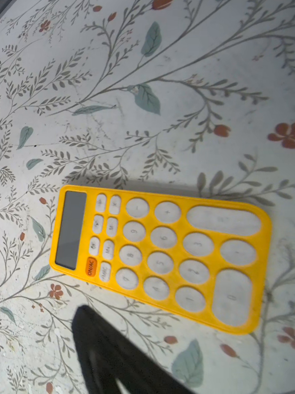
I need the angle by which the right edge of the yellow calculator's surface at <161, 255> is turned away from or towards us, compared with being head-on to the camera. Towards us by 2°.
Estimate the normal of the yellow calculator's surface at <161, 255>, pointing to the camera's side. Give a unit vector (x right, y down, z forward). [-0.06, -0.10, -0.99]
